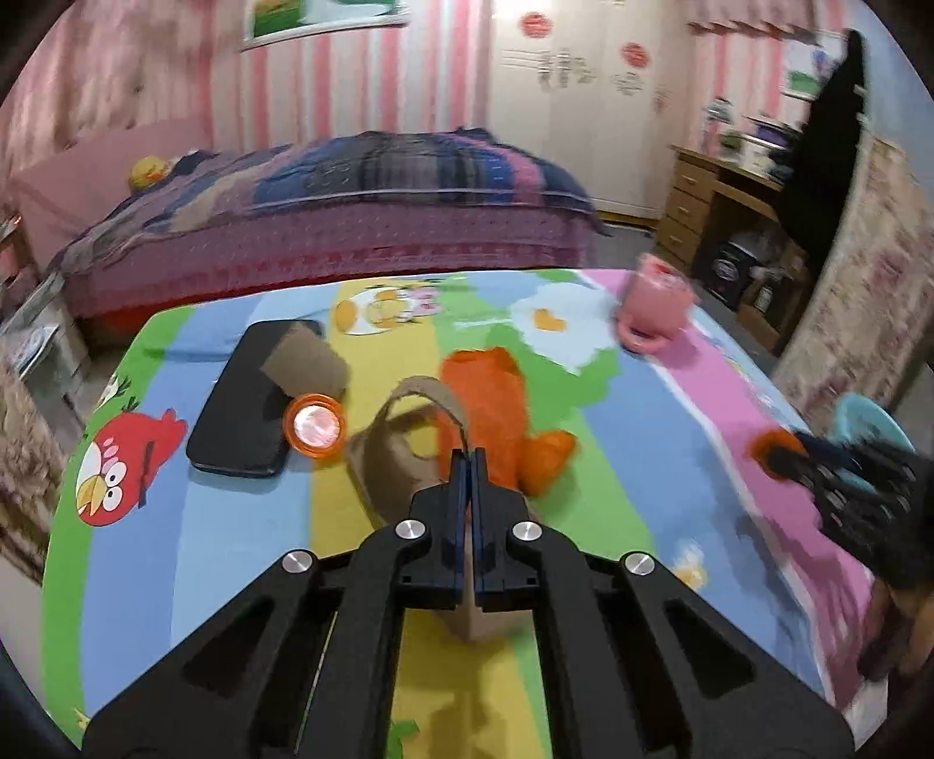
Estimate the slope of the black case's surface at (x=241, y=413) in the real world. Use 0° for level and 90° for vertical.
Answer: 2°.
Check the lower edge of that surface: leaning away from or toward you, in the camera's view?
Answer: Toward.
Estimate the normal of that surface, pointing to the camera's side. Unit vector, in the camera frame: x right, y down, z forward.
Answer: [0.06, -0.70, -0.71]
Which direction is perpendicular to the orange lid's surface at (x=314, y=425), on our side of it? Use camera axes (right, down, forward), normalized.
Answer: [0.36, -0.16, -0.92]
